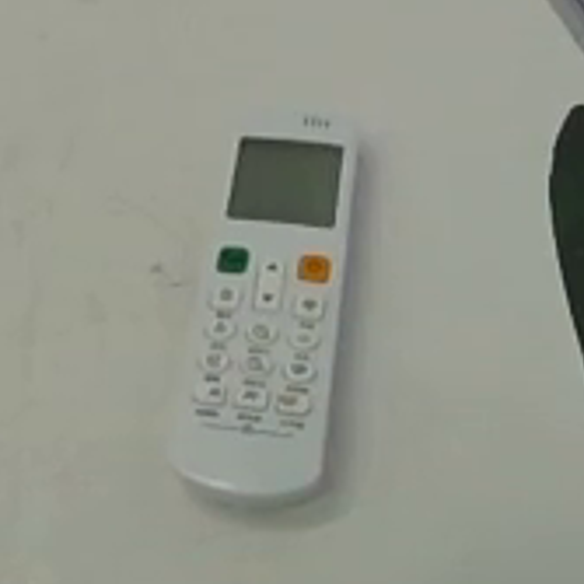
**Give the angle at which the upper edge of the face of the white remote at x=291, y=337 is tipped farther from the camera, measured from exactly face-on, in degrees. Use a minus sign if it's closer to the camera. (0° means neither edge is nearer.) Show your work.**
Normal (right, down, forward): [0.01, -0.51, -0.86]
Result: 29

